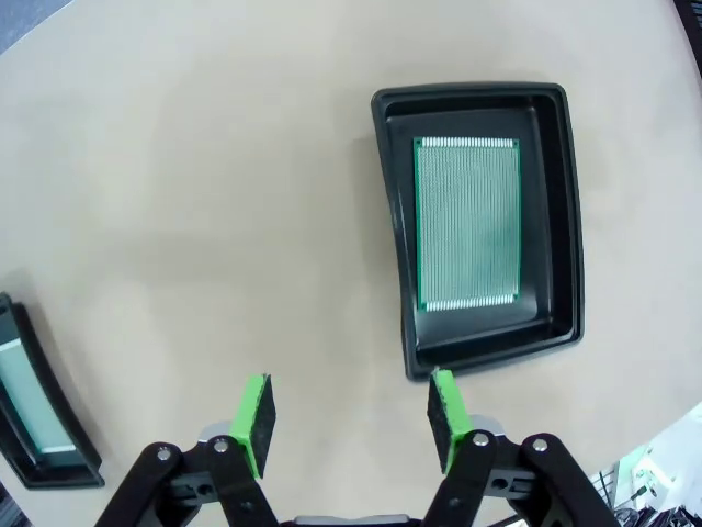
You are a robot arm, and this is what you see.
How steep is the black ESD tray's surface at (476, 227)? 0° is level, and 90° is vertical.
1°.
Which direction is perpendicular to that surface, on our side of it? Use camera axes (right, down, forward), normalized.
[0.05, 0.17, -0.98]
